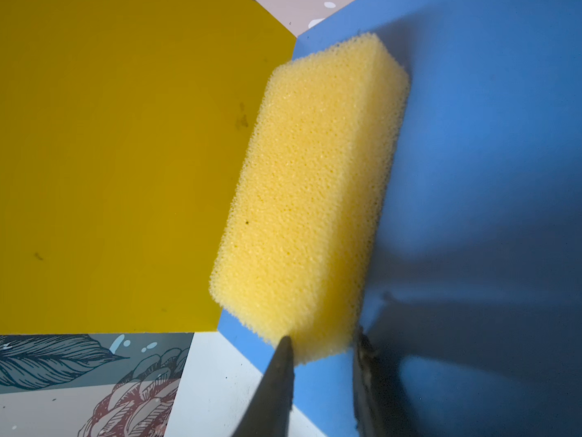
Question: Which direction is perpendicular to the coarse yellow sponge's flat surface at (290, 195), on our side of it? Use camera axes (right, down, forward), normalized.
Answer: [-0.70, -0.20, -0.69]

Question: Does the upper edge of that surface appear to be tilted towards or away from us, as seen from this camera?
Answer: Away

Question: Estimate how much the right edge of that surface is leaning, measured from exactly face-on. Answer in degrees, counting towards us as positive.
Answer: 46

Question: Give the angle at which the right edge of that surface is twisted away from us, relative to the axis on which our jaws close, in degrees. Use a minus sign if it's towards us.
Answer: -38

